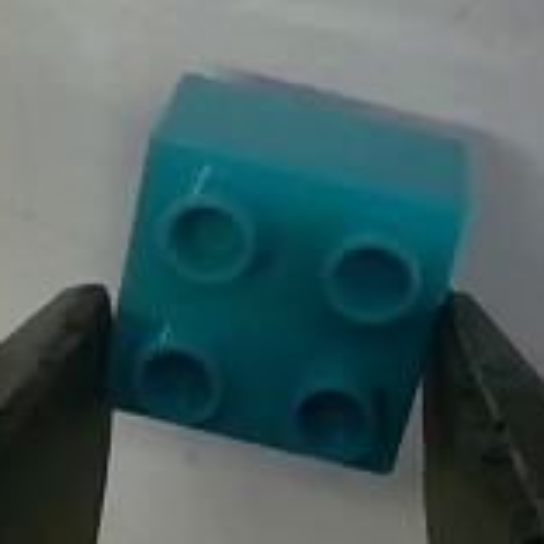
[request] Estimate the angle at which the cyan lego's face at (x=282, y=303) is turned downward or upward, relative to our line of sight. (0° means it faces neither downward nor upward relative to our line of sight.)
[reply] Down by 20 deg.
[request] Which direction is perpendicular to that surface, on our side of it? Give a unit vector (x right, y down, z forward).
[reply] [-0.08, 0.33, -0.94]
